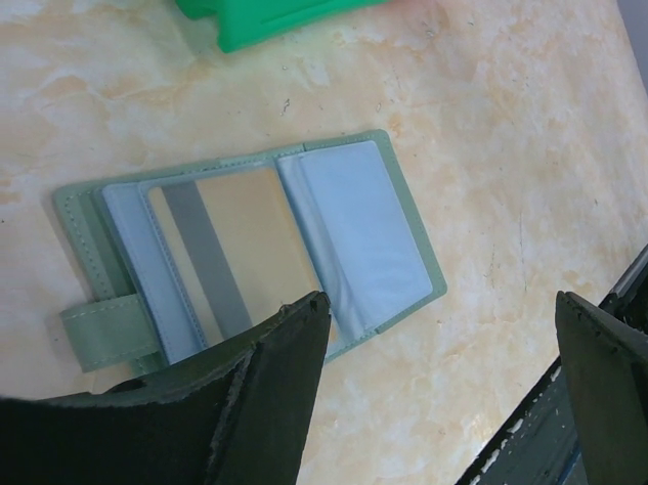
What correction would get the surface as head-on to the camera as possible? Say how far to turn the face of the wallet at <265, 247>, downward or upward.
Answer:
Turn it down by 12 degrees
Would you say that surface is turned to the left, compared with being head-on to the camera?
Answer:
No
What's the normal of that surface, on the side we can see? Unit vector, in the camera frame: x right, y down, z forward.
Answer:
x=0.52, y=-0.20, z=-0.83
